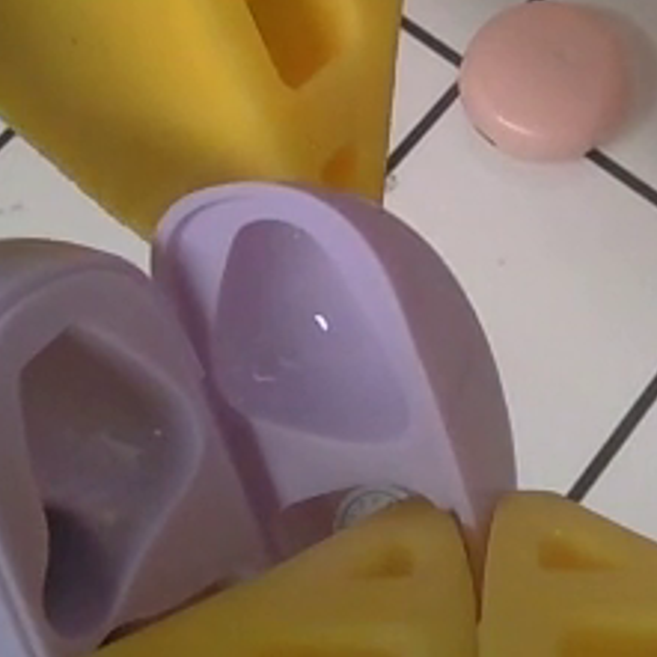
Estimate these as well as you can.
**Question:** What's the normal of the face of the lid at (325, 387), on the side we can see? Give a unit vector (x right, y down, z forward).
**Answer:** x=-0.46, y=0.44, z=-0.77

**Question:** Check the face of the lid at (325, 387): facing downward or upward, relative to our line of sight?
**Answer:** Down.

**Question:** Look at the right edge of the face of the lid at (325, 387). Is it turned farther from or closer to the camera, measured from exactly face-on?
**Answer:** Closer.

